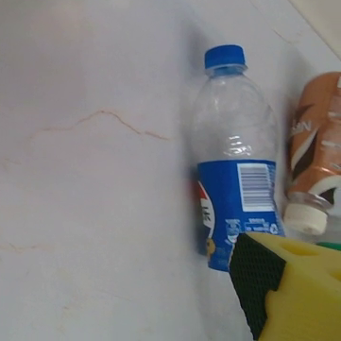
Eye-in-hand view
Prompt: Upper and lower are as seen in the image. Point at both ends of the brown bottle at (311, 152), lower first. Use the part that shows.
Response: (307, 233) and (315, 73)

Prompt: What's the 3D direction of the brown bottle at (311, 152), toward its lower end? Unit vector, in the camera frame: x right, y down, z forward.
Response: x=-0.18, y=0.96, z=-0.23

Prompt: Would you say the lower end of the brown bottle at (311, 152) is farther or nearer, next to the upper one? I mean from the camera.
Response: nearer

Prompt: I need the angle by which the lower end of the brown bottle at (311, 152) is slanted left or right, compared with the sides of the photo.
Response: left by 3°

